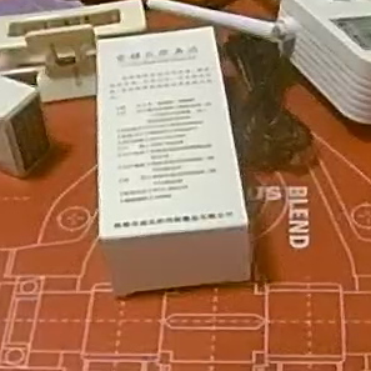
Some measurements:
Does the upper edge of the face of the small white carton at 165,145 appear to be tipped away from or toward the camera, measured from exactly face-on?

away from the camera

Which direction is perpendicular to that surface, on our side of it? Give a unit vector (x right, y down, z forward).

(-0.08, -0.72, -0.69)

